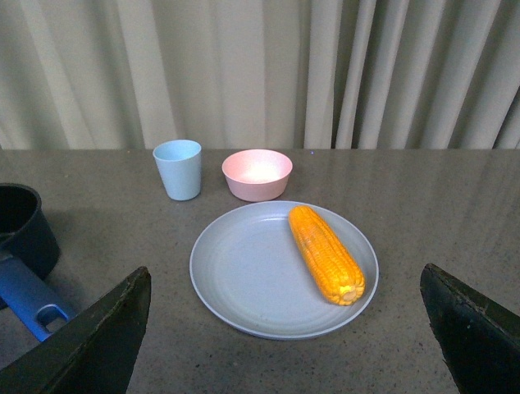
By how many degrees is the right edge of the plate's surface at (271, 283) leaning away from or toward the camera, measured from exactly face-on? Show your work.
Normal (right, down, forward): (0.00, -0.82, -0.57)
Result: away by 1 degree
